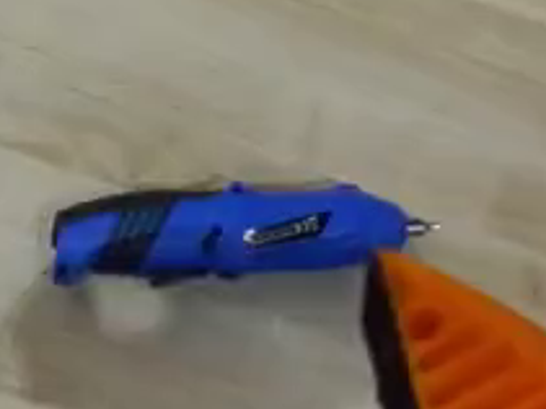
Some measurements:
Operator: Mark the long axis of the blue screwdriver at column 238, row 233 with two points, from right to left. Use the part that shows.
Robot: column 435, row 222 and column 50, row 243
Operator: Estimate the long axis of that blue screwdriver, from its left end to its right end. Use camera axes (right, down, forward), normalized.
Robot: x=0.98, y=-0.05, z=0.18
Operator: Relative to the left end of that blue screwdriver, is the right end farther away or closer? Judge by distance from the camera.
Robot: farther away
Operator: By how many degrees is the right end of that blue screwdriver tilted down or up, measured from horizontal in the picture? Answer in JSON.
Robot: {"direction": "up", "degrees": 3}
